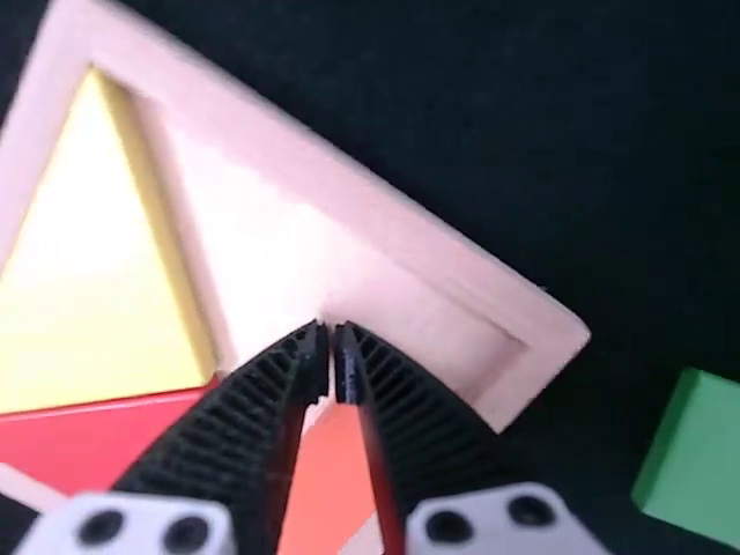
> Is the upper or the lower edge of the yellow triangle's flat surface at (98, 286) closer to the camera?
the upper edge
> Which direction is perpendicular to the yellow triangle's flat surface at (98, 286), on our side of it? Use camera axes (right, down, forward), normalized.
[0.01, 0.36, -0.93]
